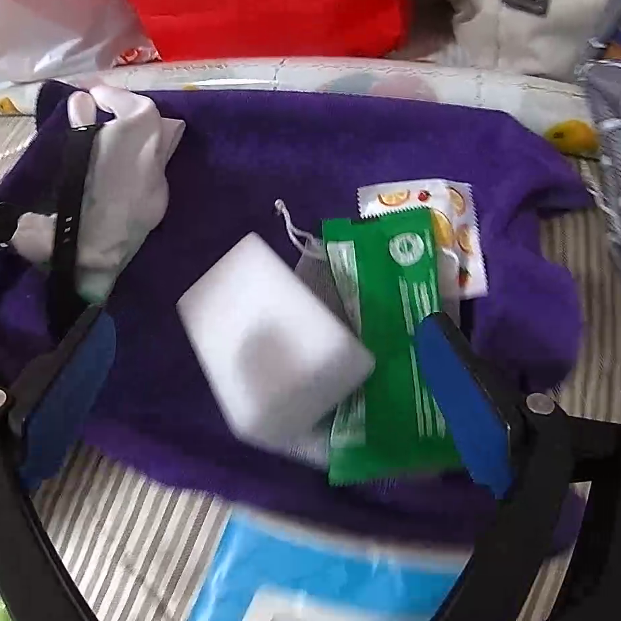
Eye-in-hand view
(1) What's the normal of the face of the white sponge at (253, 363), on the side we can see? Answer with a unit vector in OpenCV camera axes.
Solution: (-0.50, -0.37, -0.78)
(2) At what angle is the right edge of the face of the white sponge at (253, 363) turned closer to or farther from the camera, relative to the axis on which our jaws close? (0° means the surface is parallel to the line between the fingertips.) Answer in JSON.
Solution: {"direction": "closer", "degrees": 35}
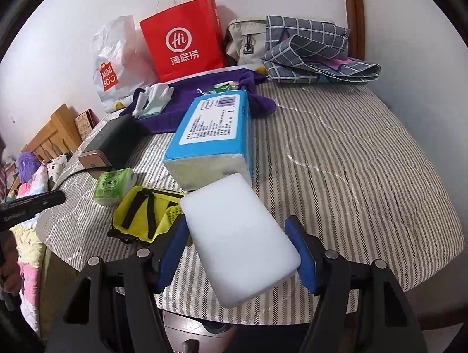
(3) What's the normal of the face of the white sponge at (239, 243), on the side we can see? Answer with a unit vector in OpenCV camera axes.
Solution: (-0.14, -0.66, -0.74)
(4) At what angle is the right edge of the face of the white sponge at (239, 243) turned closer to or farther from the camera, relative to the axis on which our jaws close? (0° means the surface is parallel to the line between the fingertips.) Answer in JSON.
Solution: {"direction": "closer", "degrees": 7}
